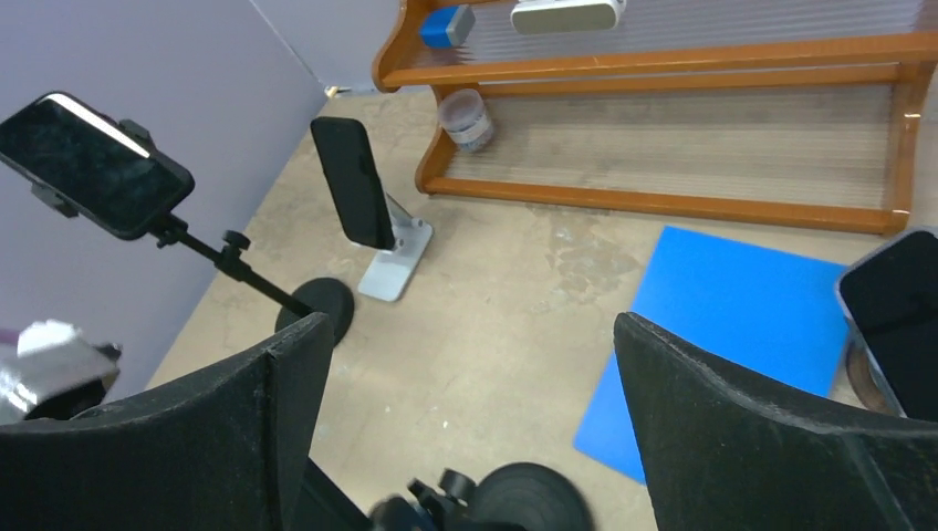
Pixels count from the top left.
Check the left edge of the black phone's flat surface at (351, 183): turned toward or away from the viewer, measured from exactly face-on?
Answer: Away
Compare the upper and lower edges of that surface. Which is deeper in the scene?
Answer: Lower
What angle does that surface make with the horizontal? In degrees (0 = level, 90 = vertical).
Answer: 62 degrees
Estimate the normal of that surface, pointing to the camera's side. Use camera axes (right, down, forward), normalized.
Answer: x=-0.50, y=0.53, z=-0.69
